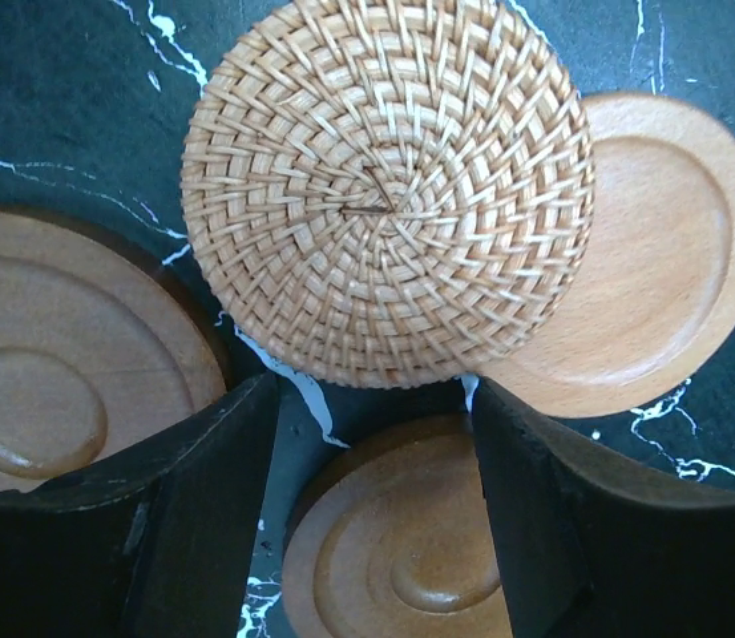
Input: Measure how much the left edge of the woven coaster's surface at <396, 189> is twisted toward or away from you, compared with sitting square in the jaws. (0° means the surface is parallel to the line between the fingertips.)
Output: 4 degrees toward
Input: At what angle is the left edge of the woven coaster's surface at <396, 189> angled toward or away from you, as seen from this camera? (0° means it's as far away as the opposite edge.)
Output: 5 degrees toward
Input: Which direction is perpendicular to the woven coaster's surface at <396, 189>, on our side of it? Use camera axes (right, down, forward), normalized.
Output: x=0.03, y=0.30, z=-0.95
